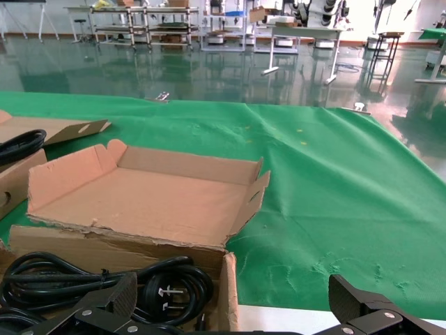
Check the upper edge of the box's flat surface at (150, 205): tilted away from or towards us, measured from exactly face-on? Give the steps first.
Normal (right, down, forward): x=0.05, y=-0.94, z=-0.34
Result: away from us
